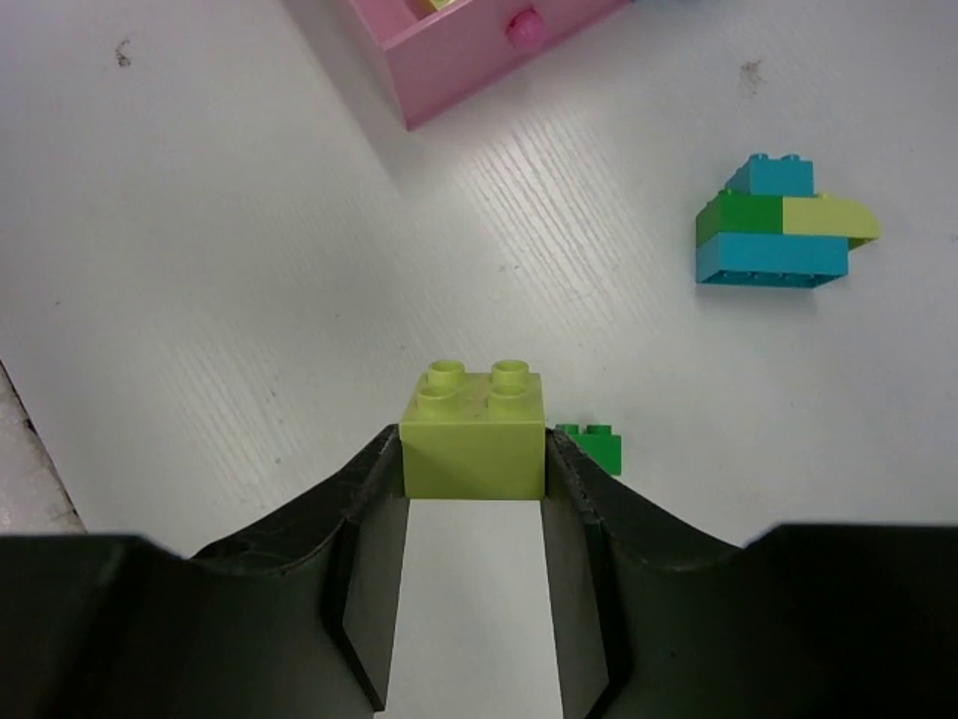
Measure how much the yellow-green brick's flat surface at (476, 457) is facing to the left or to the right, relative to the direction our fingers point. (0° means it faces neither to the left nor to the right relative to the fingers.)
2 degrees left

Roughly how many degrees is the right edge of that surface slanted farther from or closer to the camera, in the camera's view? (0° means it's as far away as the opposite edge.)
3 degrees closer

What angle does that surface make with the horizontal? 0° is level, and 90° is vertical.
25 degrees

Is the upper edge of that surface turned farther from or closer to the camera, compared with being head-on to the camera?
Closer

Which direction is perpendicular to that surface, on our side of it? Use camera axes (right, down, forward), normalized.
[-0.04, 0.34, -0.94]

